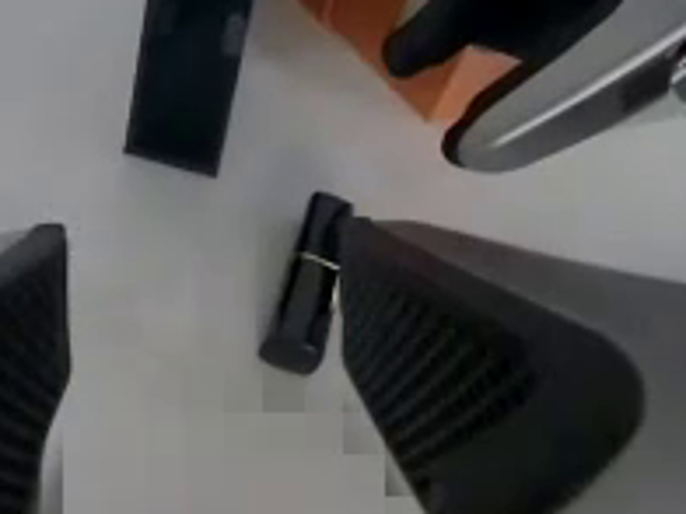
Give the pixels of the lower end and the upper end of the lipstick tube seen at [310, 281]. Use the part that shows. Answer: [287, 372] and [329, 194]
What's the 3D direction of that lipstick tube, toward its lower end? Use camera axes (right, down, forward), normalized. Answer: [-0.14, 0.77, -0.62]
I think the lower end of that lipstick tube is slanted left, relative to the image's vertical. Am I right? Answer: Yes
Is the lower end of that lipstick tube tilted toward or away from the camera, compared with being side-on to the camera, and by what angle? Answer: 36 degrees toward
